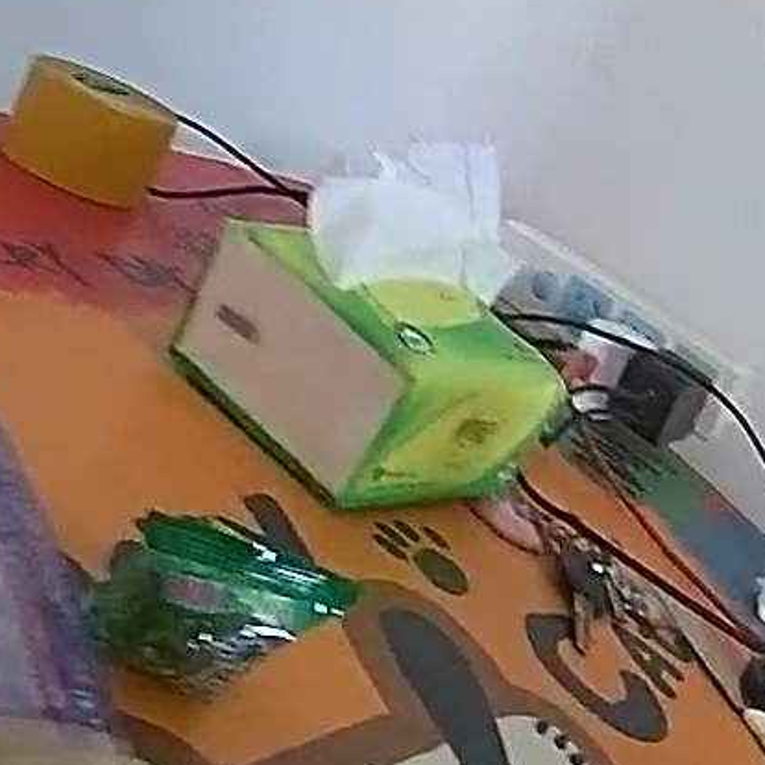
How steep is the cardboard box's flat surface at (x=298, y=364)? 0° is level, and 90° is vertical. 89 degrees
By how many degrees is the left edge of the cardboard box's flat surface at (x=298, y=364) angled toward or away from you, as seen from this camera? away by 34 degrees
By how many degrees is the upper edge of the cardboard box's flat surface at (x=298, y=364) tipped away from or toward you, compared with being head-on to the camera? away by 1 degree
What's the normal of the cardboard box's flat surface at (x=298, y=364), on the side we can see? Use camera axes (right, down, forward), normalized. x=-0.51, y=-0.01, z=-0.86
